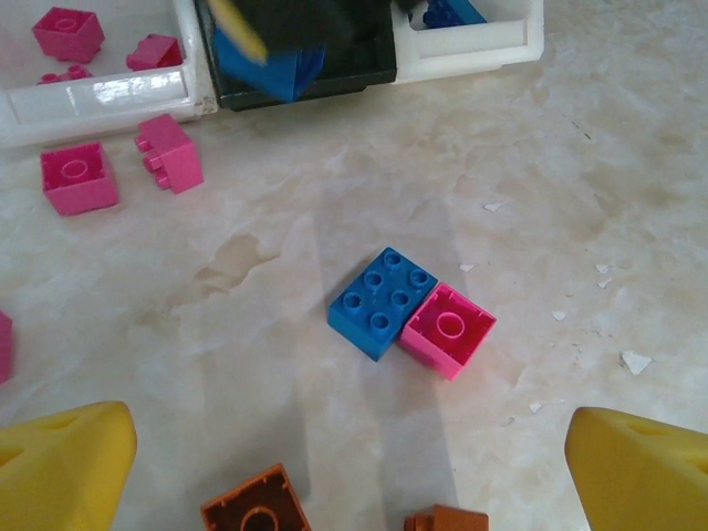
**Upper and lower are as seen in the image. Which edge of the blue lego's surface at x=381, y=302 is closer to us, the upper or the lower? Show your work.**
Normal (right, down, forward): (0.07, -0.55, -0.83)
Result: Lower

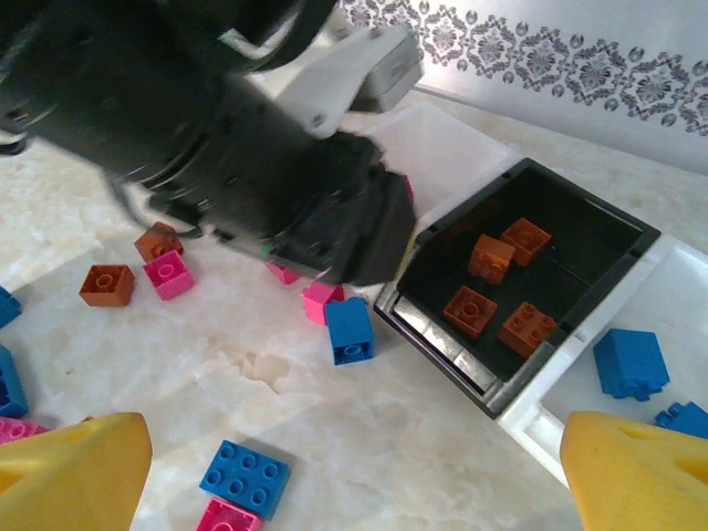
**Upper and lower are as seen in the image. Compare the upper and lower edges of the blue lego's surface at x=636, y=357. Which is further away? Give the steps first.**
Normal (right, down, forward): (-0.03, -0.62, -0.78)
Result: Upper

